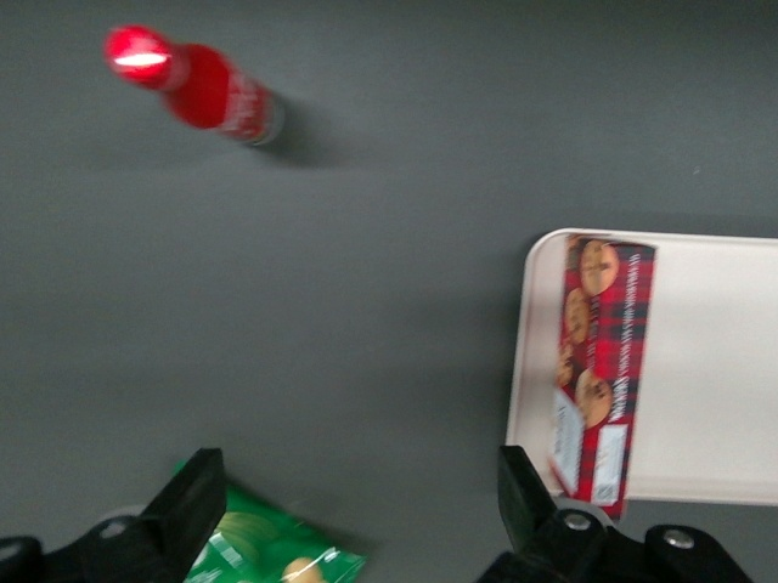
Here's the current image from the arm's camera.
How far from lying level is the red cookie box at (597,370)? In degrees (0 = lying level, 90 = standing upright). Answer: 3°
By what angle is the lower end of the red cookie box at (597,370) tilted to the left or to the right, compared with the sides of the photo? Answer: to the left by 6°
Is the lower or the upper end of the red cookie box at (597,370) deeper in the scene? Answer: the lower end
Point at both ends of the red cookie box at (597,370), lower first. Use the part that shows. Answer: (583,509) and (611,237)
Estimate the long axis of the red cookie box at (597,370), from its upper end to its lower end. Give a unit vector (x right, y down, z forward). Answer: (-0.03, 0.99, 0.14)
